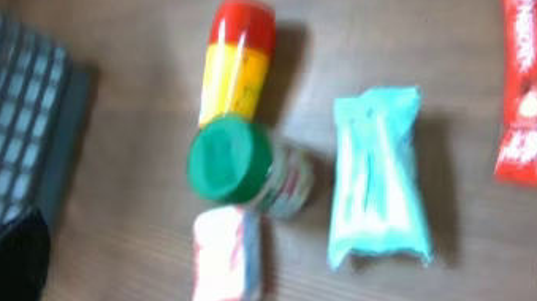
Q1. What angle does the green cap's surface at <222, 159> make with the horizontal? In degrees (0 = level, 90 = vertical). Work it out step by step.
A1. Normal (right, down, forward): (-0.58, -0.30, -0.76)
Up: (-0.61, -0.26, -0.75)
Result: 3 deg

